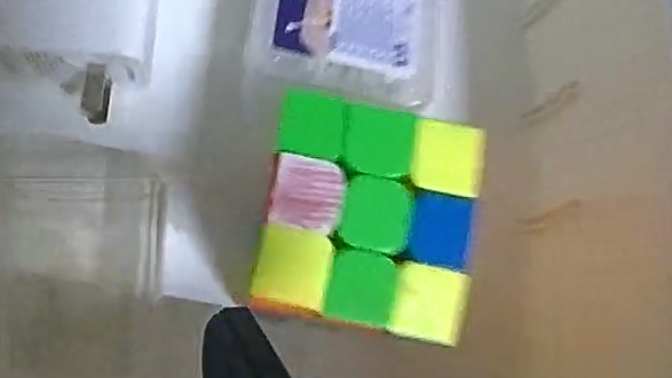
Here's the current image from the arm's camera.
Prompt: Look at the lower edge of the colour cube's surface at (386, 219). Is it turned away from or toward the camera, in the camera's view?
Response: Toward

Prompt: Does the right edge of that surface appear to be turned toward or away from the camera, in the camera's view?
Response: Away

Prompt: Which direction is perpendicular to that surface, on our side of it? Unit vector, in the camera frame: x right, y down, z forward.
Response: [0.19, -0.21, -0.96]

